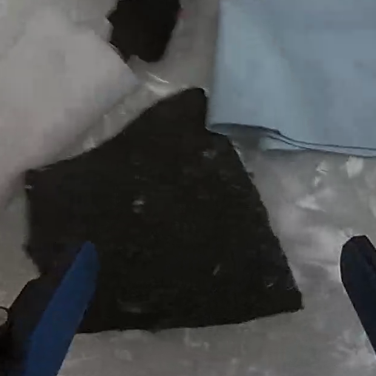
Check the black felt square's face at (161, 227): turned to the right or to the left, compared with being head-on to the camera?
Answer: Left.
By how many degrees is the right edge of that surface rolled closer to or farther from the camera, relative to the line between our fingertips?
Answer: 5 degrees closer.
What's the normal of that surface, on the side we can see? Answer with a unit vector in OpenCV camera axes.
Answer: (-0.17, -0.20, -0.96)
